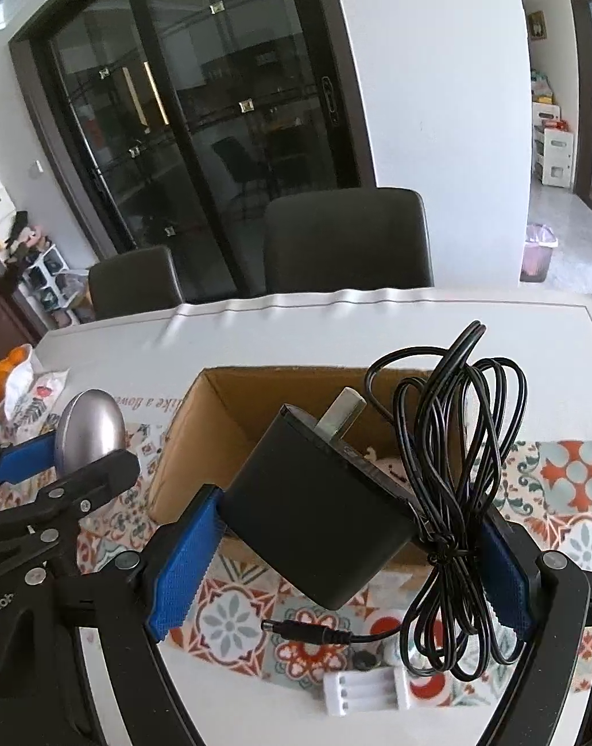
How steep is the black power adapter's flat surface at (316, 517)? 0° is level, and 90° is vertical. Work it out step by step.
Normal (right, down, forward): x=-0.36, y=-0.09, z=-0.93
Up: x=-0.27, y=-0.66, z=-0.70
Result: 36°.
